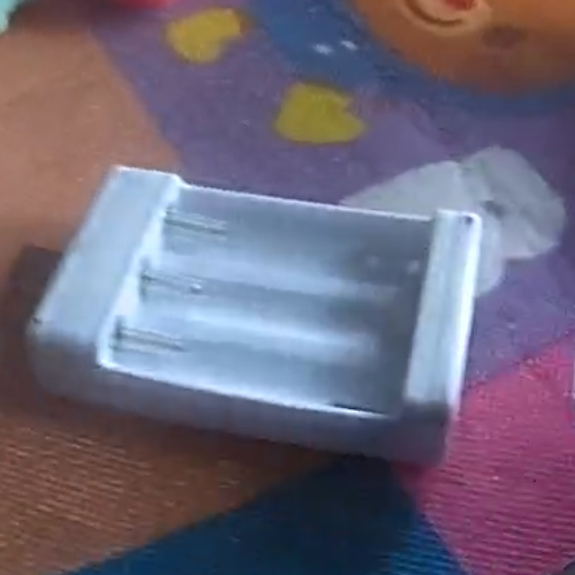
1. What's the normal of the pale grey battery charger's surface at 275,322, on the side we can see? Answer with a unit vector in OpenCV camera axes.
x=-0.04, y=-0.60, z=-0.80
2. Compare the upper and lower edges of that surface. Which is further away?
upper
